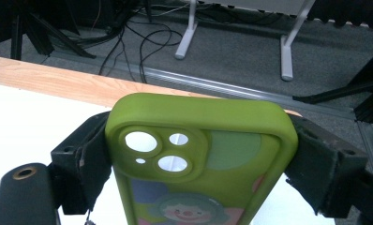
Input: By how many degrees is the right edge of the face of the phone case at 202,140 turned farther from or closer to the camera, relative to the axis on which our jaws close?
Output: closer by 3°
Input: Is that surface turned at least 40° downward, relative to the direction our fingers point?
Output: no
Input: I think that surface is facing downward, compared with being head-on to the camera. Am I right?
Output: yes
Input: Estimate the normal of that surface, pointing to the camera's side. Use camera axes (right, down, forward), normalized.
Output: (0.00, 0.58, -0.81)
